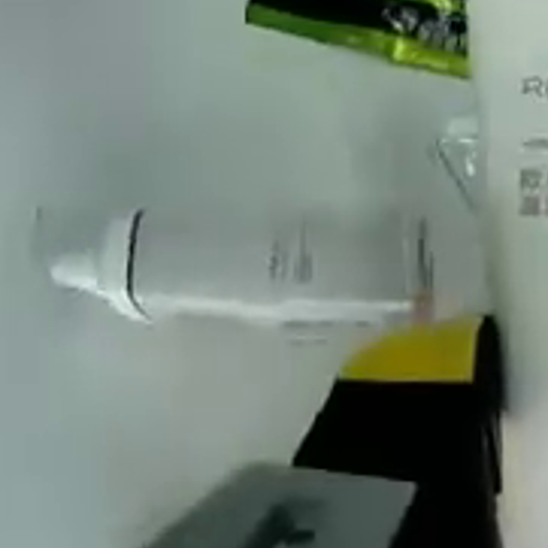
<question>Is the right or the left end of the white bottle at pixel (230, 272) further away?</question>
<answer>The left end</answer>
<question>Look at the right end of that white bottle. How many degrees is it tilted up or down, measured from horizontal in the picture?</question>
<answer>Down by 3°</answer>
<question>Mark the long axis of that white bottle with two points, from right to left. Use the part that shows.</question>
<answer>(425, 275) and (40, 252)</answer>
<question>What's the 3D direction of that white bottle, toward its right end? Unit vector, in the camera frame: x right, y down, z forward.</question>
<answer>(0.95, 0.00, -0.31)</answer>
